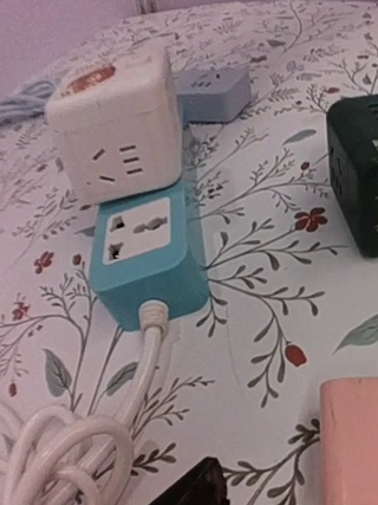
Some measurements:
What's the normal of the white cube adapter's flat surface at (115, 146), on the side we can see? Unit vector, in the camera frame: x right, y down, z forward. (0.07, 0.70, -0.71)
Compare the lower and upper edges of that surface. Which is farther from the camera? Lower
